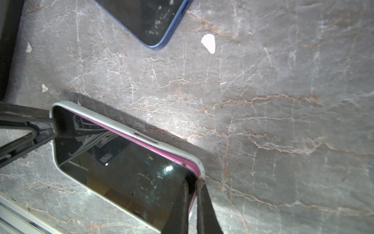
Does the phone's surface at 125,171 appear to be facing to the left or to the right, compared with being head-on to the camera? Left.
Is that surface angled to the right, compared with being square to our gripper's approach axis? No.
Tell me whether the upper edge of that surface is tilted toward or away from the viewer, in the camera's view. Toward.
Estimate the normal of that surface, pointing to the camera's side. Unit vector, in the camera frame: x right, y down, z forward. x=-0.27, y=0.20, z=-0.94
